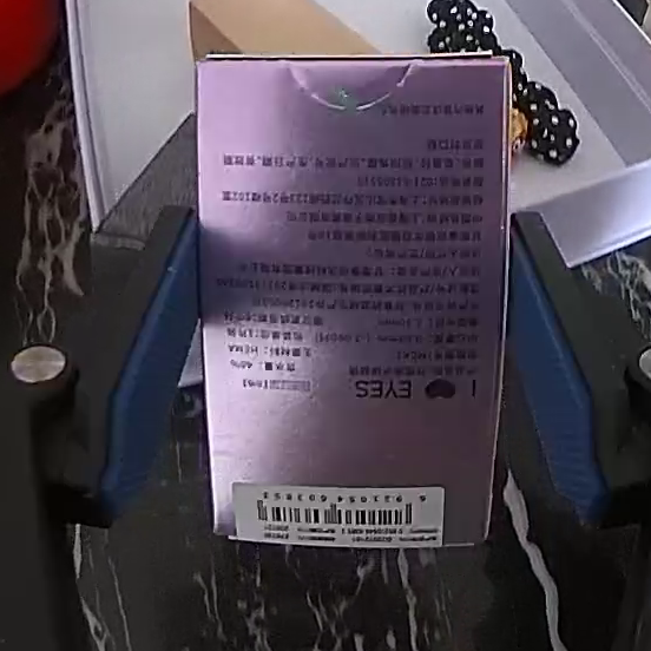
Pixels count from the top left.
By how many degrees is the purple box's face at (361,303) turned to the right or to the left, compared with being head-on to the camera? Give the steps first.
Normal (right, down, forward): (-0.08, 0.31, -0.95)
Result: left by 2°
